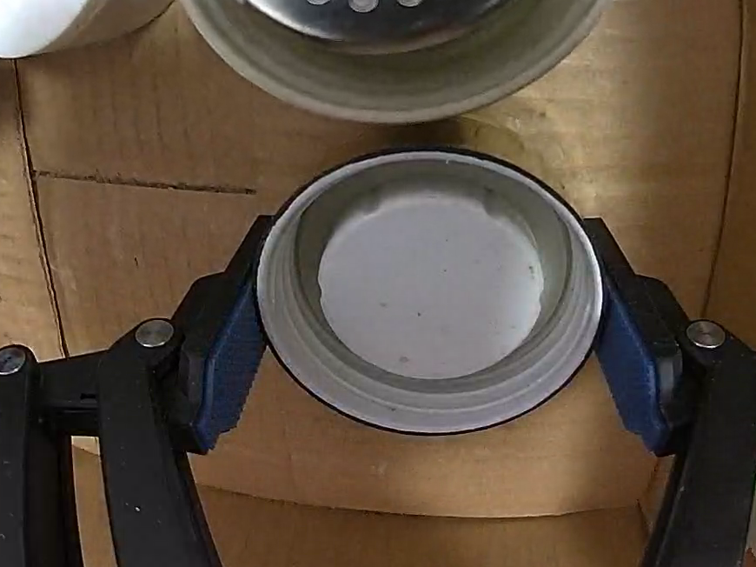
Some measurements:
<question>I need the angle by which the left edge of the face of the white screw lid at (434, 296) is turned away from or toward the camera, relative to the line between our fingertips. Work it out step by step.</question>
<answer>Normal (right, down, forward): x=-0.10, y=0.44, z=-0.89
Line between the fingertips: x=1.00, y=0.02, z=-0.08
Result: 1° away</answer>
